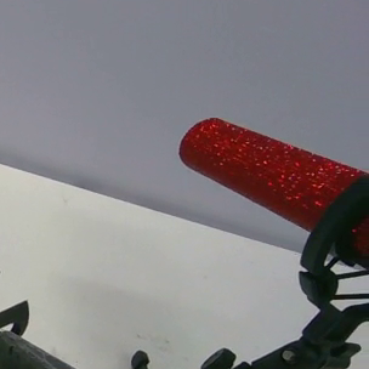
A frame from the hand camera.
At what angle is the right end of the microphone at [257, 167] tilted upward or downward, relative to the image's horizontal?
downward by 26 deg
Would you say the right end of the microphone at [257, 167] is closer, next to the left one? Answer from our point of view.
yes
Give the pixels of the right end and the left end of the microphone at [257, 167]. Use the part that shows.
[338, 205] and [186, 132]
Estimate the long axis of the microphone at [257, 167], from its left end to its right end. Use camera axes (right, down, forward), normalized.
[0.55, 0.41, -0.73]
